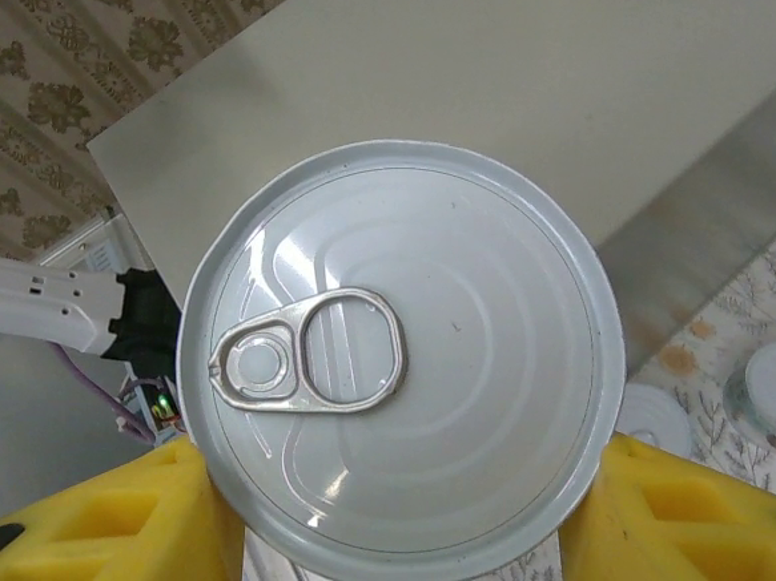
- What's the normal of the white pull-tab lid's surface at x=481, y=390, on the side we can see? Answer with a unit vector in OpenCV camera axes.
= x=-0.08, y=-0.26, z=-0.96
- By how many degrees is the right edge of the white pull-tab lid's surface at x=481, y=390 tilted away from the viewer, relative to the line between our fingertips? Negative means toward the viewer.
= -4
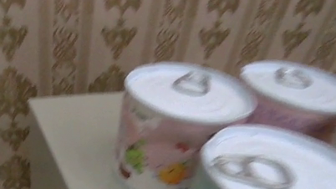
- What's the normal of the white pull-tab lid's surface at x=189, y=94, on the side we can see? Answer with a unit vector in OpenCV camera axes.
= x=0.21, y=-0.89, z=-0.40
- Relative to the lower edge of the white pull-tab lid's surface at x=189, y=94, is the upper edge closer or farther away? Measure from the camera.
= Farther away.
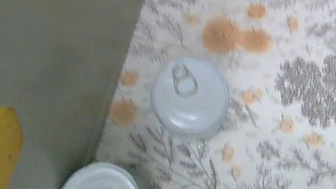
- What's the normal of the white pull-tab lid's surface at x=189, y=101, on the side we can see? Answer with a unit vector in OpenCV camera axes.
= x=-0.14, y=-0.22, z=-0.97
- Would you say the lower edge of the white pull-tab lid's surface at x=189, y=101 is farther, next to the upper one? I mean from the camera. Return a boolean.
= False
